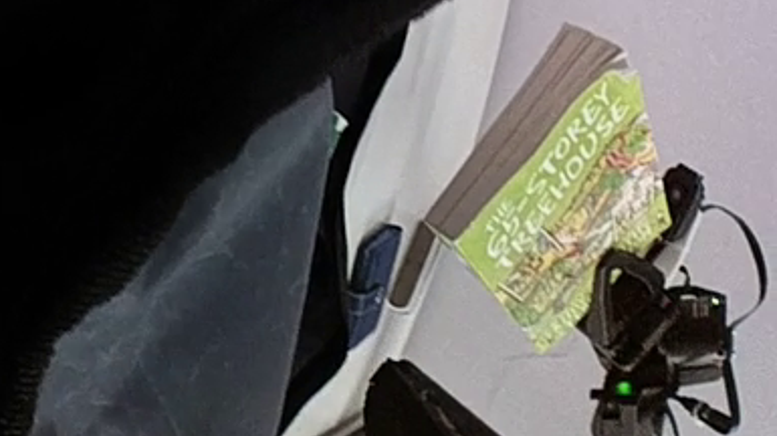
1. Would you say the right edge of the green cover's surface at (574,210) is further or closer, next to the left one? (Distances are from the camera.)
further
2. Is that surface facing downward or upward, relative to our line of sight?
down
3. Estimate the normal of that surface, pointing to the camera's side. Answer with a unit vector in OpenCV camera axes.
[0.51, 0.58, -0.63]
